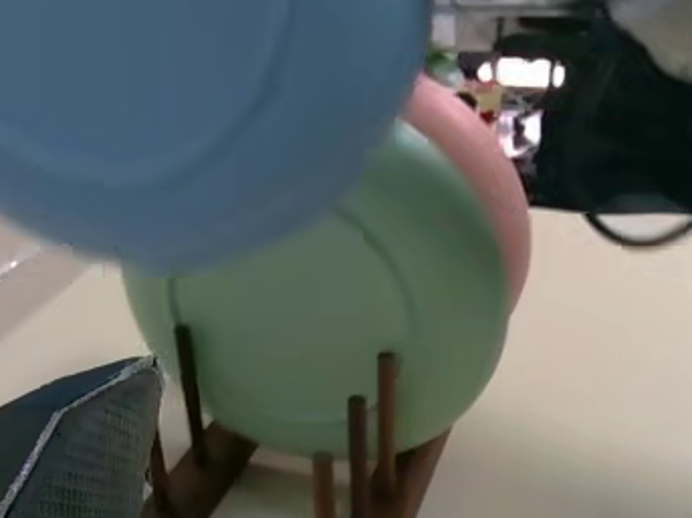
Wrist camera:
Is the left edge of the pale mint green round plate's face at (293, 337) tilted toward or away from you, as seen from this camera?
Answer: away
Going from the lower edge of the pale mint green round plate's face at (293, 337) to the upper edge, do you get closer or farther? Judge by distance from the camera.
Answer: closer
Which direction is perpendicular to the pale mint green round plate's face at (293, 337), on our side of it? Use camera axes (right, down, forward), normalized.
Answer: [-0.33, 0.39, -0.86]
